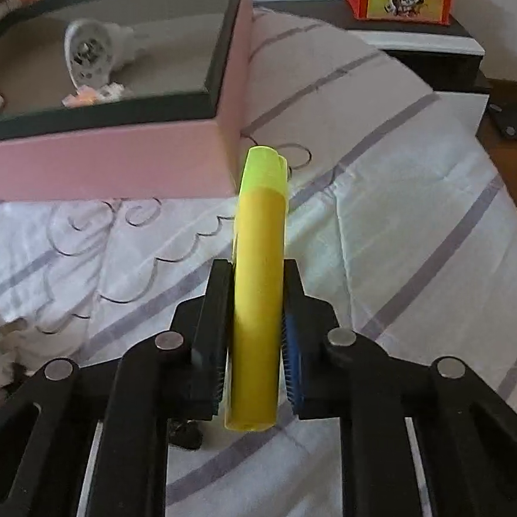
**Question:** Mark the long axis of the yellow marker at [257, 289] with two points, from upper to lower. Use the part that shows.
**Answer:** [264, 146] and [249, 431]

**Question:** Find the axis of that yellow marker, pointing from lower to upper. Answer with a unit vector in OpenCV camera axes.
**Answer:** (0.04, -0.93, 0.37)

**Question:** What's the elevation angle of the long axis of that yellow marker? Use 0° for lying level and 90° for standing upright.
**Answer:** 9°.

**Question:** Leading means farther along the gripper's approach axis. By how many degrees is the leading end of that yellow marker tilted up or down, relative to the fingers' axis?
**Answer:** 41° up.

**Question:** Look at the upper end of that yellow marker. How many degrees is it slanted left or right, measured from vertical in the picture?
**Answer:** 3° right.

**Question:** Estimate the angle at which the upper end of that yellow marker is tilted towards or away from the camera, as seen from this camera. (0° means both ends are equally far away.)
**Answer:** 20° away.

